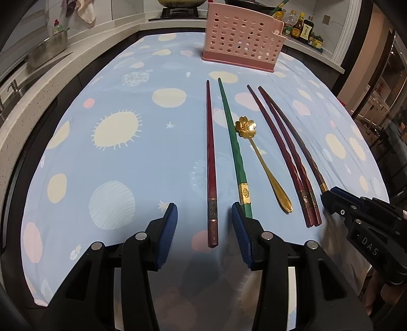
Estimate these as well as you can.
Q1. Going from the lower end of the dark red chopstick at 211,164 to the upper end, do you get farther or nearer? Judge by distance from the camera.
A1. Farther.

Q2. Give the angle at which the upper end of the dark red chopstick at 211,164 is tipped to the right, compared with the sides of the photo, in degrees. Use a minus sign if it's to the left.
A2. -2

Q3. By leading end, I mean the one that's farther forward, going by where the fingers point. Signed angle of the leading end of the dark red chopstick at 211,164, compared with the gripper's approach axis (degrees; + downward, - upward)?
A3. -43

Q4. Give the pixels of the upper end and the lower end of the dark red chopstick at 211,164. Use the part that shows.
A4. 207,80 and 213,248

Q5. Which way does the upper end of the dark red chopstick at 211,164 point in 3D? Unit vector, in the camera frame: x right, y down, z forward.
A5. [0.00, -0.85, 0.53]

